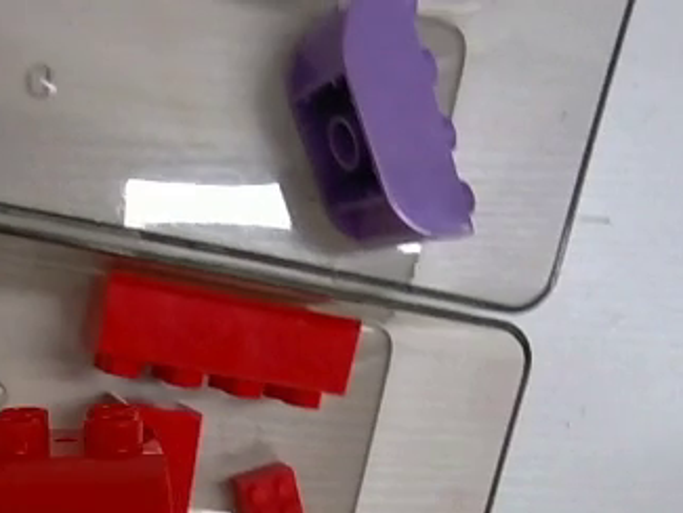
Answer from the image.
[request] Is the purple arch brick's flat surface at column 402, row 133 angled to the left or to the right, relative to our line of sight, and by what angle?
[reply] 28 deg right
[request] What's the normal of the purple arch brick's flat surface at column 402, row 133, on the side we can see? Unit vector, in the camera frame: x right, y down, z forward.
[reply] x=0.41, y=-0.06, z=-0.91
